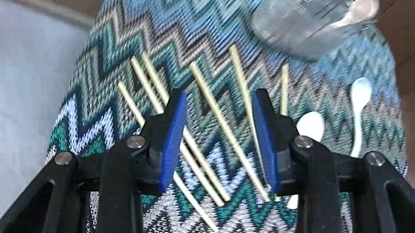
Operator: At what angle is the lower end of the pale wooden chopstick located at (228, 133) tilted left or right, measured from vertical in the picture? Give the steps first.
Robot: Ends: lower (267, 201); upper (191, 62)
Result: 29° right
